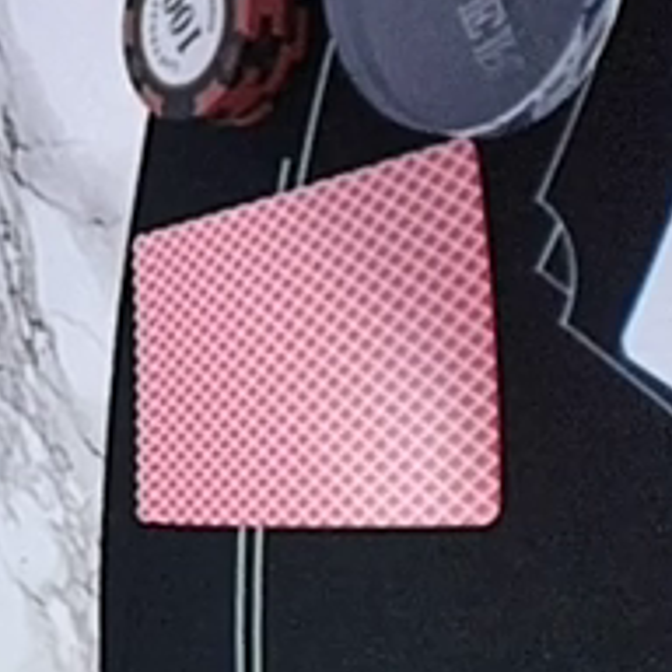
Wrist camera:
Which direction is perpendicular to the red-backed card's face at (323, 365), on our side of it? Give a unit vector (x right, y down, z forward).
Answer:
(-0.66, -0.02, -0.75)
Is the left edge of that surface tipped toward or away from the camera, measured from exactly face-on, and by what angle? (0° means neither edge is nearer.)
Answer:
42° away.
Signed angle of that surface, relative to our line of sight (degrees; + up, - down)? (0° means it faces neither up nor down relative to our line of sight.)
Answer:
0
